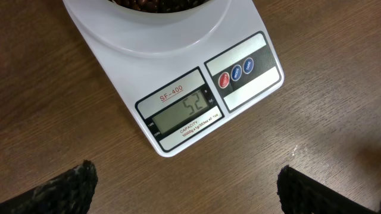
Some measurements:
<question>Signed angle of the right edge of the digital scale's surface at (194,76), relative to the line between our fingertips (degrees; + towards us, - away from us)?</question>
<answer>-13</answer>
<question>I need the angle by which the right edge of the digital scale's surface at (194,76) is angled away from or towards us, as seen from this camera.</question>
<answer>Away by 14°.</answer>
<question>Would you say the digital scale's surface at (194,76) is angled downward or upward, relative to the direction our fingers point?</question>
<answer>Up.</answer>
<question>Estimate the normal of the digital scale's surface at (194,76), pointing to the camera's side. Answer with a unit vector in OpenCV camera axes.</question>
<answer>x=0.22, y=0.12, z=-0.97</answer>
